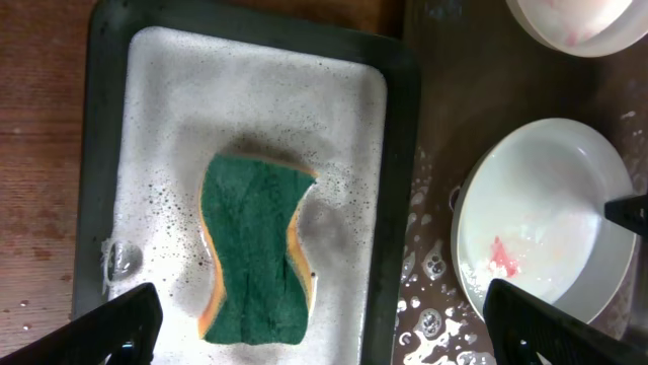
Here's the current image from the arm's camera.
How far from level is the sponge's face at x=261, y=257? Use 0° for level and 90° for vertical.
2 deg.

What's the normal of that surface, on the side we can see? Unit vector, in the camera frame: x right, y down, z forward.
(0.27, 0.07, -0.96)

